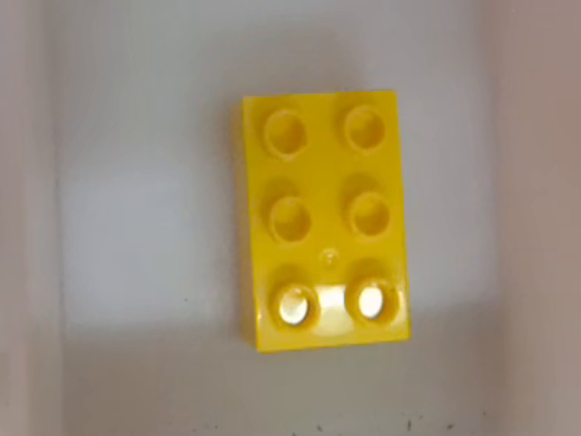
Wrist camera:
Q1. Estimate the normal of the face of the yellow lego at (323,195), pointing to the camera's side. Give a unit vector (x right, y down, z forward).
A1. x=0.18, y=0.01, z=-0.98

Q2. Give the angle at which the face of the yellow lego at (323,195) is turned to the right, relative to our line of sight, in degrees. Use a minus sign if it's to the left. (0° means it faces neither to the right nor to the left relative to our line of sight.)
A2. 12

